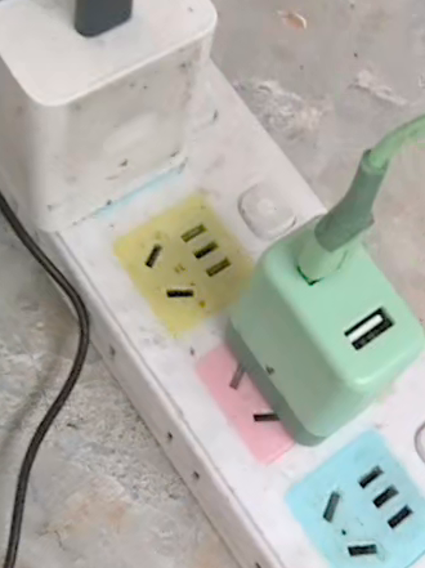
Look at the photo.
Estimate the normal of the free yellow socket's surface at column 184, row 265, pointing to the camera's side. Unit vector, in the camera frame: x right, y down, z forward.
(0.15, -0.44, -0.89)

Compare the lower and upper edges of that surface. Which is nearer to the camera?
The lower edge

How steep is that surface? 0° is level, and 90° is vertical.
0°

